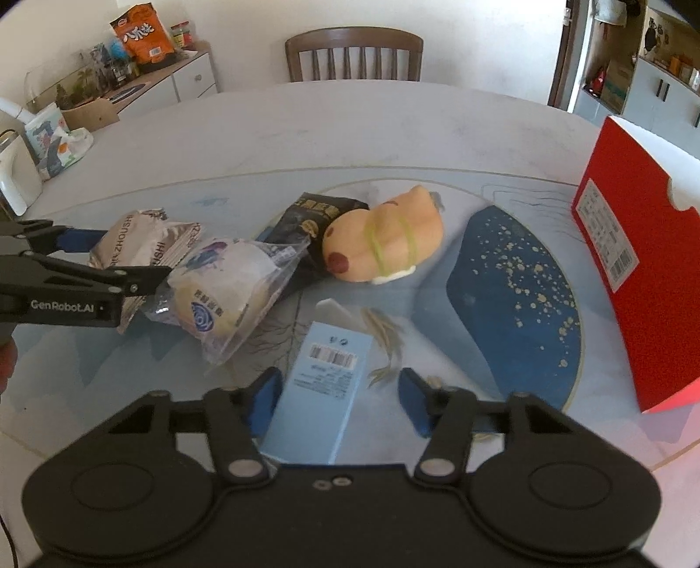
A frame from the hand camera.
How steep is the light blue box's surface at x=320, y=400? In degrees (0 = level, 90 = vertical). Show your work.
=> Normal (right, down, forward): (-0.04, -0.64, -0.77)
Up: (-0.03, -0.61, -0.79)
Result: 2°
